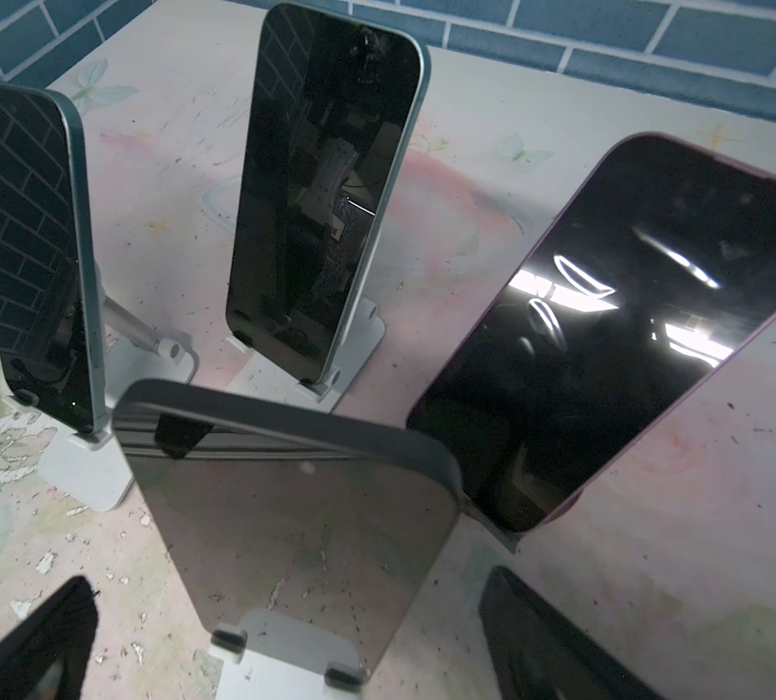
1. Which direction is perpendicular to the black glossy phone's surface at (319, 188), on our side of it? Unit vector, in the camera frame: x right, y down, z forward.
[-0.40, 0.39, -0.83]
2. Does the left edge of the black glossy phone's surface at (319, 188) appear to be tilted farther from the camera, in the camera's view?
Yes
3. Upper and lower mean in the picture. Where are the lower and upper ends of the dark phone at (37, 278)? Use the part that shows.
(63, 440) and (6, 84)
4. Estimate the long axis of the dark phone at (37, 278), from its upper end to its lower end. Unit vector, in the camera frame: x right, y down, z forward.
[-0.25, 0.88, 0.40]
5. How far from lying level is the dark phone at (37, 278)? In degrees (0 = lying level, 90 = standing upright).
54°
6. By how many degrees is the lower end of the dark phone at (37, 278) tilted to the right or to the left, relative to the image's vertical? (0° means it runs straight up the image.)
To the right by 9°
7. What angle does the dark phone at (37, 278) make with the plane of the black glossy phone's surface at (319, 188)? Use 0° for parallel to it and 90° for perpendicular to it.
6°
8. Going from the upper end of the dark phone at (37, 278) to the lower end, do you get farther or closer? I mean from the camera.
Farther
